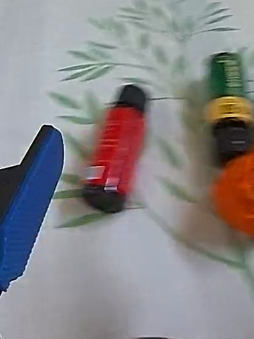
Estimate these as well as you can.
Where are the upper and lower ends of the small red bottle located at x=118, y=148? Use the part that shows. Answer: x=136, y=85 and x=100, y=210
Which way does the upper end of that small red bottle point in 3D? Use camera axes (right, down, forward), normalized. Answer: (0.21, -0.82, 0.54)
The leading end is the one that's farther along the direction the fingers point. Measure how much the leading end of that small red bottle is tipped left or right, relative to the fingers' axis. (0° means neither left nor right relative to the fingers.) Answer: right by 9 deg
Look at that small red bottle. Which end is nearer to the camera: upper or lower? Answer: the lower end
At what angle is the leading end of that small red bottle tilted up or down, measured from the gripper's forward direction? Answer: up by 20 deg
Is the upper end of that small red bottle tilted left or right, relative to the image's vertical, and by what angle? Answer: right by 16 deg
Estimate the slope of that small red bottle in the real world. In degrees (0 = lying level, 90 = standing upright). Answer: 2 deg
